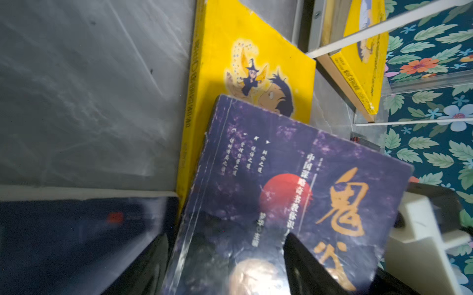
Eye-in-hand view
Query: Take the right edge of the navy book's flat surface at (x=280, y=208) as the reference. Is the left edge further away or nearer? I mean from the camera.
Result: Nearer
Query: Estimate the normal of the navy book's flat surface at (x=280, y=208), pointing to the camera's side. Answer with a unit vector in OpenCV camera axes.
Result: [0.17, -0.01, -0.99]
